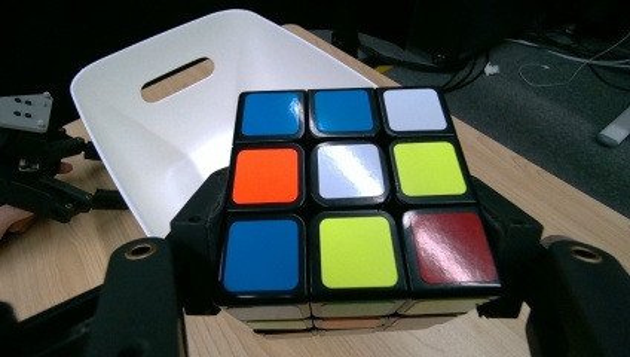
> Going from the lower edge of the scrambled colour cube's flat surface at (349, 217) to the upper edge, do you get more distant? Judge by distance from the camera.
Yes
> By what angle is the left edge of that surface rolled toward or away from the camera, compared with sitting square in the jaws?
Away by 1°
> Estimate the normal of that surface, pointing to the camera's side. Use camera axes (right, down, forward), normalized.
[-0.01, -0.52, -0.85]
